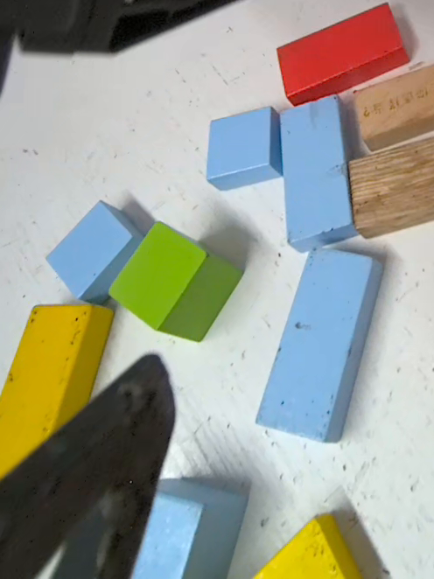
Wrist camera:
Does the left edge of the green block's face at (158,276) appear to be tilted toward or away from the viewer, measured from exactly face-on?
away

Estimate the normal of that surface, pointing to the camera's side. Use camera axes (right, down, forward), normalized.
x=-0.42, y=-0.27, z=-0.87

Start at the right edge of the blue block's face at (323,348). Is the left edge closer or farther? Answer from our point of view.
farther

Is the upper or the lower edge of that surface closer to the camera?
lower

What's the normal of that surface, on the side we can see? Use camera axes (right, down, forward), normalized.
x=-0.48, y=-0.25, z=-0.84

